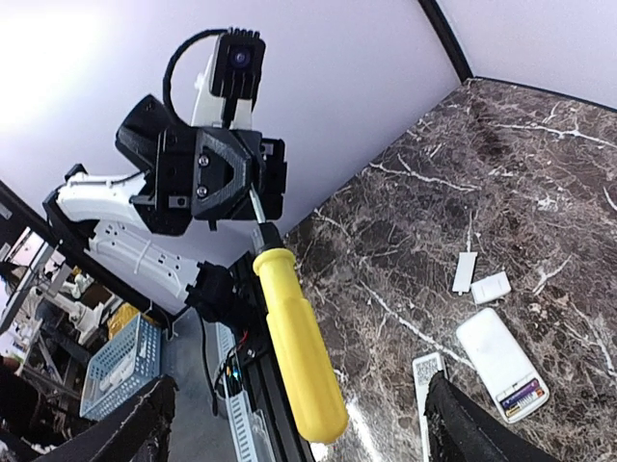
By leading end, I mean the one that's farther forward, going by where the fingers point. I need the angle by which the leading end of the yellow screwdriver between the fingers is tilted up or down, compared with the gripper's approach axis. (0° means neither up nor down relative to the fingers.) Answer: 25 degrees up.
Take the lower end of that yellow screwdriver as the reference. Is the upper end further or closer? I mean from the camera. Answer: Further.
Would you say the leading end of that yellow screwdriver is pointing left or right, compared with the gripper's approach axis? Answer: Left.
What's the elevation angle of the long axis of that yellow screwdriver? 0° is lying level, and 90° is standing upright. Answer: 17 degrees.
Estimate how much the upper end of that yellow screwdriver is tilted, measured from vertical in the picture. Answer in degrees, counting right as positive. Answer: -17
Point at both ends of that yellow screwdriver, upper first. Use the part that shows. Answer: (x=251, y=187) and (x=330, y=442)
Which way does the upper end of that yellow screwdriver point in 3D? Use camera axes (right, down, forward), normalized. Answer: [-0.30, -0.73, 0.61]
